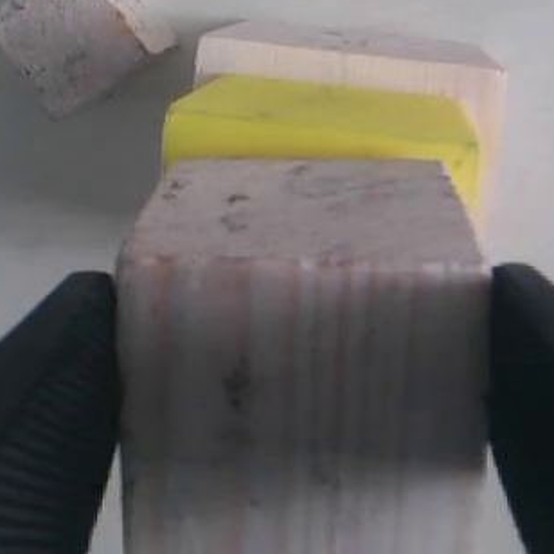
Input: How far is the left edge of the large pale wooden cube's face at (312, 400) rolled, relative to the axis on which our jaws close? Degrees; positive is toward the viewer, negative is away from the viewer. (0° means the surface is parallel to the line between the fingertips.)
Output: -2
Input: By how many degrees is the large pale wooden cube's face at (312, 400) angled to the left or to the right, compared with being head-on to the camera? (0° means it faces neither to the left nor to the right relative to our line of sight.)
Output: 0°
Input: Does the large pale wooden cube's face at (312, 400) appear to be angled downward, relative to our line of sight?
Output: yes
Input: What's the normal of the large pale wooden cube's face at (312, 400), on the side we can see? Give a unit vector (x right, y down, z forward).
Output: [-0.03, 0.35, -0.94]
